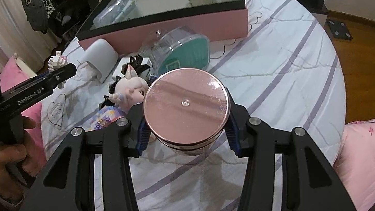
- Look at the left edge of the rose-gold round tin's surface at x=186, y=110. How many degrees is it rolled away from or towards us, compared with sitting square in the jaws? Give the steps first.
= Normal (right, down, forward): x=-0.06, y=-0.32, z=-0.95
Line between the fingertips: x=1.00, y=0.00, z=0.01
Result: 4 degrees away
